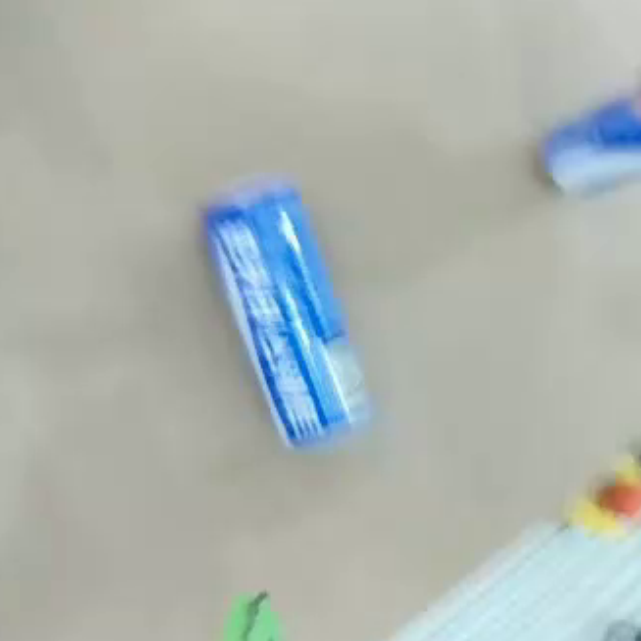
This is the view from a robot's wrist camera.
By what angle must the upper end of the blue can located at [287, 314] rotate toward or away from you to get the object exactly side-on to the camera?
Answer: turn it away from me by 2 degrees
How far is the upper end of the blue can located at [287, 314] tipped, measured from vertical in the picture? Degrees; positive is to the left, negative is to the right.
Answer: 19
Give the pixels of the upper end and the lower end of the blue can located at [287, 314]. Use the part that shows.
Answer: [245, 188] and [331, 439]
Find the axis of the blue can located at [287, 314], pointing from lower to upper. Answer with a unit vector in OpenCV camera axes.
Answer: (-0.33, -0.94, -0.05)
